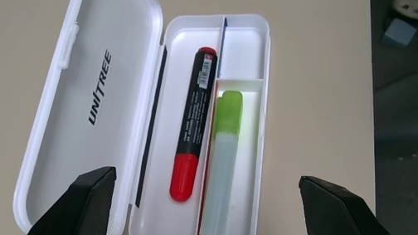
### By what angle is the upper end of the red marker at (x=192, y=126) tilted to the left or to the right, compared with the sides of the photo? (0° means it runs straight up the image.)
To the right by 11°

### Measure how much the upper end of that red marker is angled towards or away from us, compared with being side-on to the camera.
Away from us by 24°

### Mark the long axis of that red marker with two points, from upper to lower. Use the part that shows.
(x=208, y=47) and (x=177, y=201)

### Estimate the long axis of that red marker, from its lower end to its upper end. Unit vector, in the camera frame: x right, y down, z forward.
[0.16, -0.89, 0.42]

